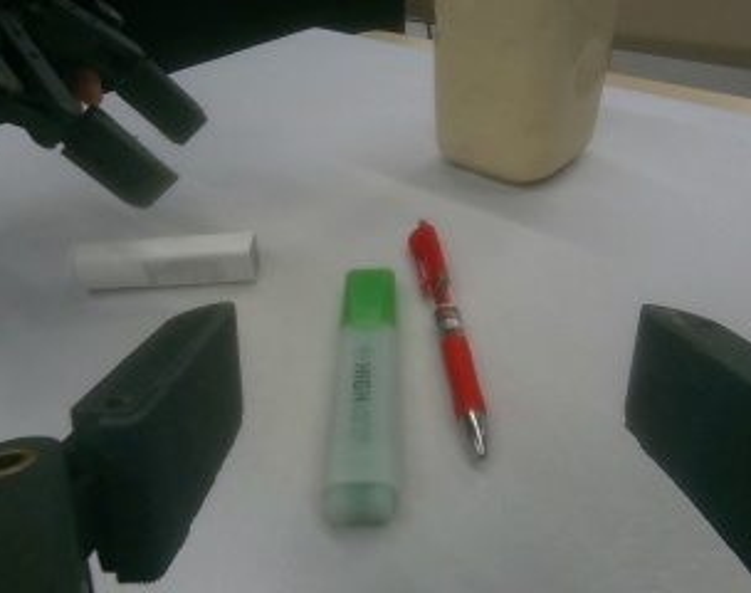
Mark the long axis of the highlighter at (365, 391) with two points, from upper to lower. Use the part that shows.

(370, 269) and (361, 523)

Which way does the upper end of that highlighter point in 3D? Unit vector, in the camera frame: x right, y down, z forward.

[0.01, -0.63, 0.78]

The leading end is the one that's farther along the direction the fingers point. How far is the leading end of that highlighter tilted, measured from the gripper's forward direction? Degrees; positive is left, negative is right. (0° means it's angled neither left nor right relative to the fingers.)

0

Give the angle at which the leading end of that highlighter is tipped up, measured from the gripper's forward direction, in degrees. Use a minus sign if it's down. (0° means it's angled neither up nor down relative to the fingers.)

21

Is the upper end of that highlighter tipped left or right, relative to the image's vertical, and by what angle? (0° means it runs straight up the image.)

2° right.

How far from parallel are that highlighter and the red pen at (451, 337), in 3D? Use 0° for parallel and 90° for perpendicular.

5°.

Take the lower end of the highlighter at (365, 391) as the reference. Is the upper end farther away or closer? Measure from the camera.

Farther away.

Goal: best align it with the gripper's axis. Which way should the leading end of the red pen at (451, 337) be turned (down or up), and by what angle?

Turn it 21° down.

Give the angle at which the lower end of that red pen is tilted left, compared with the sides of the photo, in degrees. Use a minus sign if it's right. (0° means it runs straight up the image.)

-15

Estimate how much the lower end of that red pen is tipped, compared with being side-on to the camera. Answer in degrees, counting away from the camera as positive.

-48

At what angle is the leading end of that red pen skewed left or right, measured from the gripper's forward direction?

6° left.

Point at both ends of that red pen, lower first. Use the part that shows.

(484, 457) and (419, 222)

